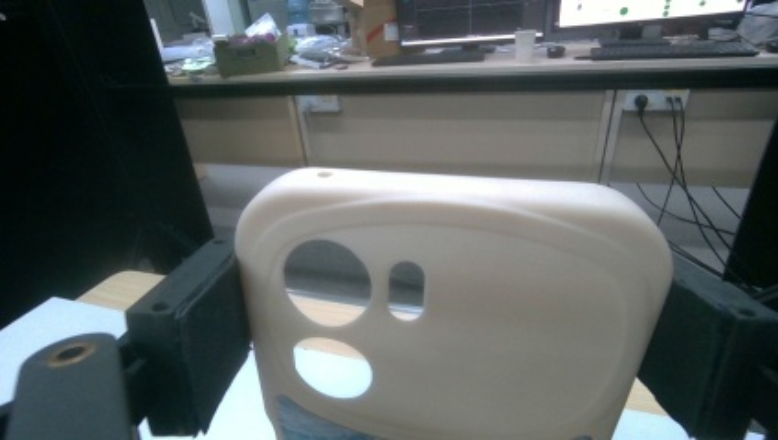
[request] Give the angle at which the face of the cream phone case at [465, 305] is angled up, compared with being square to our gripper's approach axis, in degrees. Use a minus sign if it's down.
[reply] -1
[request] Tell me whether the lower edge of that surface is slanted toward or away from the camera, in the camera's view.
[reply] away
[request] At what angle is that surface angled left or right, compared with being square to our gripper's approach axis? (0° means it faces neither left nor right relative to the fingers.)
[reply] left by 10 degrees
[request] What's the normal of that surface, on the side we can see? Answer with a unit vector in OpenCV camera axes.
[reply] x=-0.16, y=0.32, z=-0.93
